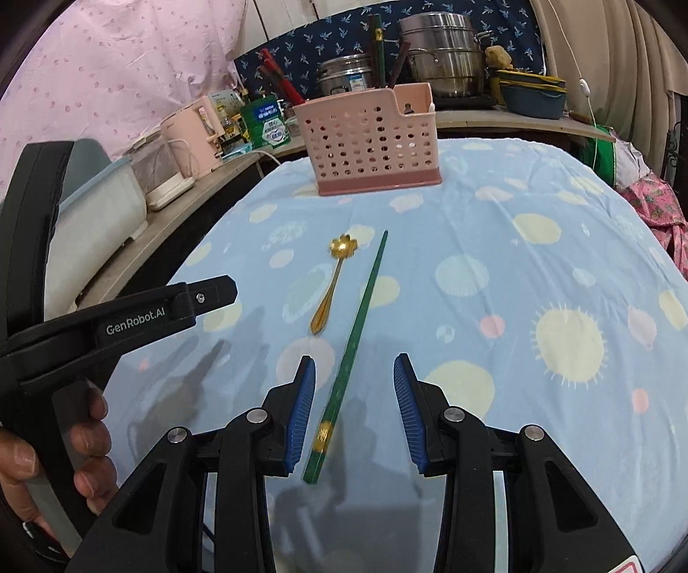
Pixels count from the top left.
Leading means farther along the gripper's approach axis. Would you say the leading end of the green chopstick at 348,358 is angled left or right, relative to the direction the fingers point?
right
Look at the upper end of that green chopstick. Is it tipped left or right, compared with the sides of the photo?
right
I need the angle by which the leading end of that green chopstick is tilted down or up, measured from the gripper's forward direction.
33 degrees up
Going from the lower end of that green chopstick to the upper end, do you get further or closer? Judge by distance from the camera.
further
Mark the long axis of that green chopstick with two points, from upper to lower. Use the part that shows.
386,230 and 308,483
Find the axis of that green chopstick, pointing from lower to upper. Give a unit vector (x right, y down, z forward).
x=0.27, y=-0.69, z=0.67
